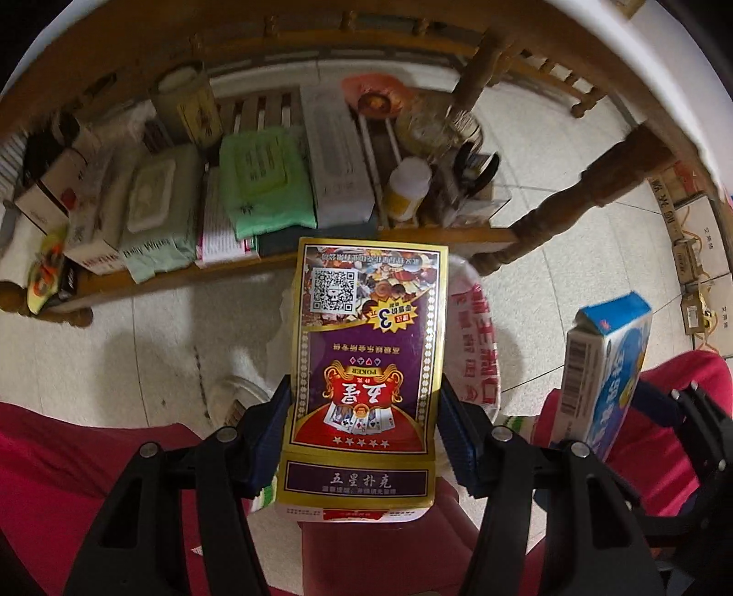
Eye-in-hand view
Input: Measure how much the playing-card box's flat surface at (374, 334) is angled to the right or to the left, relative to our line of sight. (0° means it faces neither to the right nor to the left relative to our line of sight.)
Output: to the right by 1°
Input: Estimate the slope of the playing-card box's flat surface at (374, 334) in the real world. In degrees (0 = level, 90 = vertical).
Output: 12°
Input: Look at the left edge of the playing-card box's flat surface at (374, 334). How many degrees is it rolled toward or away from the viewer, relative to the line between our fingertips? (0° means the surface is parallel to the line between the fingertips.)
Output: away from the viewer by 2°
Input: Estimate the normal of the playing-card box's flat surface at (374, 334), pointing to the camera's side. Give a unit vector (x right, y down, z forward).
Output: [-0.01, -0.09, -1.00]
